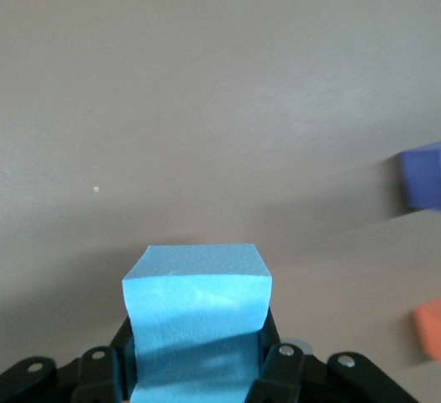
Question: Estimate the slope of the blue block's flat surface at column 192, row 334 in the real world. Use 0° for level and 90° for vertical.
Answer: 4°

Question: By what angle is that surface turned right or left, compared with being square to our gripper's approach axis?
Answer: 1° right

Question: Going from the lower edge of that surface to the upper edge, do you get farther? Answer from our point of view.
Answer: No

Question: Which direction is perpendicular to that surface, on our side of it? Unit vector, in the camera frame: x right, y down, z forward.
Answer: [0.03, 0.10, -0.99]

